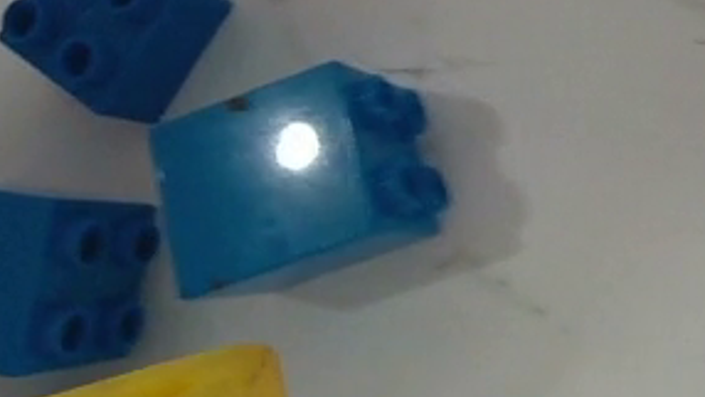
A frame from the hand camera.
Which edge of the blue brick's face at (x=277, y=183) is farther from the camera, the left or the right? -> left
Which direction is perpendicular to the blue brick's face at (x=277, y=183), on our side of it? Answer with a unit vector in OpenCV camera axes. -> (-0.40, -0.05, -0.92)
